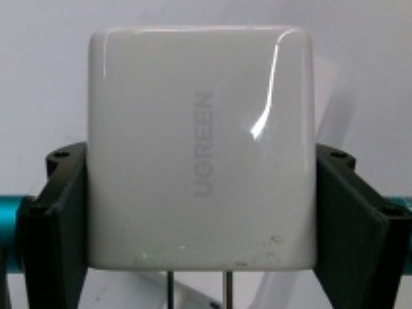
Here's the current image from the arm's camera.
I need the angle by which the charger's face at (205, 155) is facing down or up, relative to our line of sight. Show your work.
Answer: Normal (right, down, forward): x=0.07, y=-0.05, z=-1.00
Result: Up by 2°
